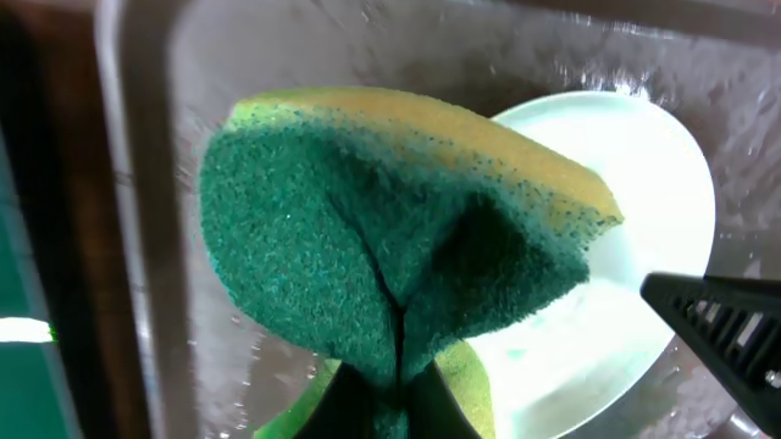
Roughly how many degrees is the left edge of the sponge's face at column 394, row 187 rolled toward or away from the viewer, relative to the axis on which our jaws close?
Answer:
away by 6 deg
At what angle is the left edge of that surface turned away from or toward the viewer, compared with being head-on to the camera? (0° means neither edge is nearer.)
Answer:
away by 6 deg
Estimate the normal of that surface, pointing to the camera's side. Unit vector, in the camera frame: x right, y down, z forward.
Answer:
x=-0.11, y=0.17, z=-0.98
